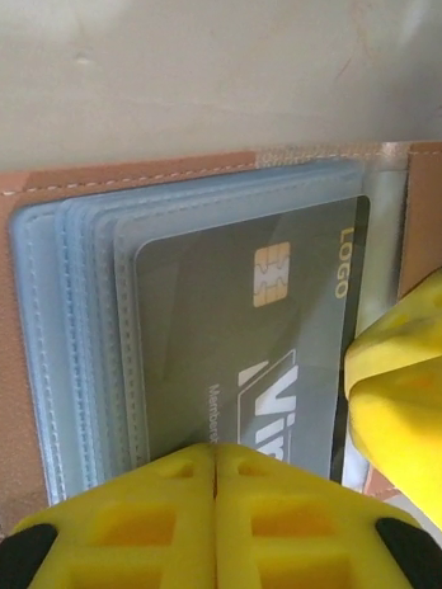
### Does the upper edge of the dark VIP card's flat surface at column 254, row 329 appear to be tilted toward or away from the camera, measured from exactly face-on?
Toward.

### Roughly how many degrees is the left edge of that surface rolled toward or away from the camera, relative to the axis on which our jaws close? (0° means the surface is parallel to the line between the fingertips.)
Toward by 36 degrees.

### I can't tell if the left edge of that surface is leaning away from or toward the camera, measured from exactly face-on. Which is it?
Toward.

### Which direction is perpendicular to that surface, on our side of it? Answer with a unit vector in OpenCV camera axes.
(0.60, 0.29, -0.74)

